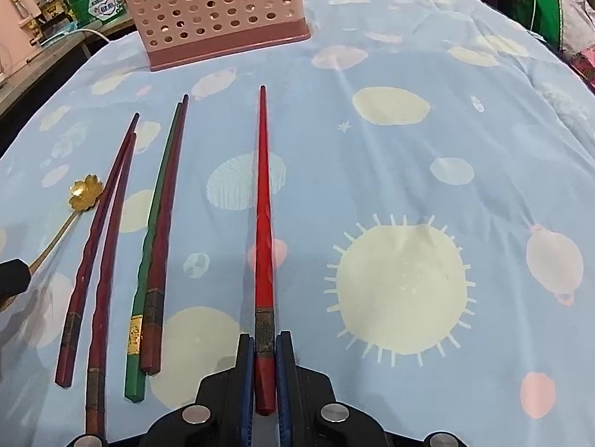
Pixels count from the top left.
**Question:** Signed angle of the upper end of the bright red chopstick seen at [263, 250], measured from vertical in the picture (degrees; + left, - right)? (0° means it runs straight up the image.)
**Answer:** 0

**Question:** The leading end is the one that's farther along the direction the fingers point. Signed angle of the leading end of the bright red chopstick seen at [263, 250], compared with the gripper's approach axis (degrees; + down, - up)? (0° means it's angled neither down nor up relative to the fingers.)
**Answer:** -36

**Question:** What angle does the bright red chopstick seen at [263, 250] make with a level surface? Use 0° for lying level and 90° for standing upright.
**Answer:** 4 deg.

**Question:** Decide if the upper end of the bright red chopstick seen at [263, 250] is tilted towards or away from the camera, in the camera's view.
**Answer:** Away.

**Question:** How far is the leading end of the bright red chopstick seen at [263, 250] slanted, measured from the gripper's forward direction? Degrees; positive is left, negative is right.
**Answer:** 1

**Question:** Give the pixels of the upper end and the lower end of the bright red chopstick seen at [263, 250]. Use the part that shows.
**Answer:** [262, 86] and [265, 414]

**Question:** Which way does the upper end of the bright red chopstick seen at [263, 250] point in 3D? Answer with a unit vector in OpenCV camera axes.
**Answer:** (-0.07, -0.71, 0.70)

